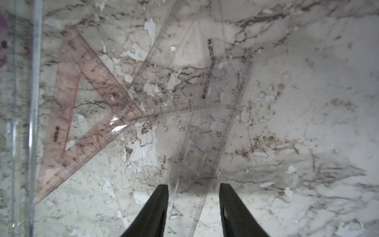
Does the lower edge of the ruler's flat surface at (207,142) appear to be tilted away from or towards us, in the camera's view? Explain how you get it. Normal (right, down, forward): x=0.00, y=0.21, z=-0.98
Result: Away from us.
